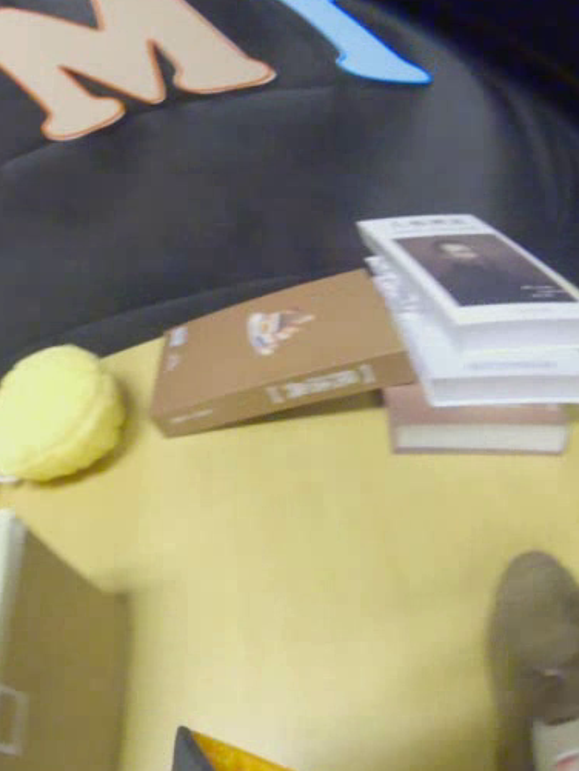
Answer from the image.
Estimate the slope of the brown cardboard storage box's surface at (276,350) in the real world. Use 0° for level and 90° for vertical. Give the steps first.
Normal (right, down, forward): (-0.37, -0.70, -0.61)
Up: (-0.17, -0.76, -0.63)
Result: 12 deg.

